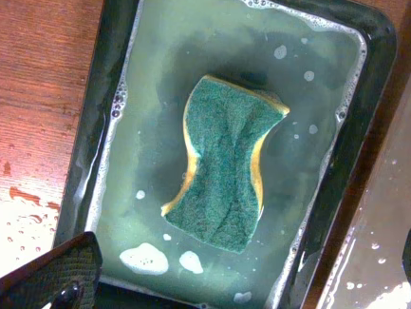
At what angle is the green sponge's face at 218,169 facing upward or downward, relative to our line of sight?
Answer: Down by 13 deg.
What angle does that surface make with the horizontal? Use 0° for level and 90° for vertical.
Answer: 2 deg.
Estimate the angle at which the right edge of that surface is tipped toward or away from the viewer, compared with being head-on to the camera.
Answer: Toward by 6 deg.
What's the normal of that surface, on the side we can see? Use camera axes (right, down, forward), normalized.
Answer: x=-0.15, y=0.18, z=-0.97
